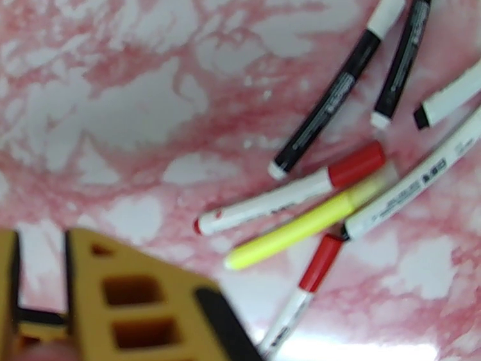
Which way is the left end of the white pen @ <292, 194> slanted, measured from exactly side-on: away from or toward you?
away
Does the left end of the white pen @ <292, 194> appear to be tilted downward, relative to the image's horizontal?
yep
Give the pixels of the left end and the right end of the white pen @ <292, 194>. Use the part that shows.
<194, 228> and <383, 151>
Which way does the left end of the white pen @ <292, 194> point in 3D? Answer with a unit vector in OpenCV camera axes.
[-0.87, 0.30, 0.39]
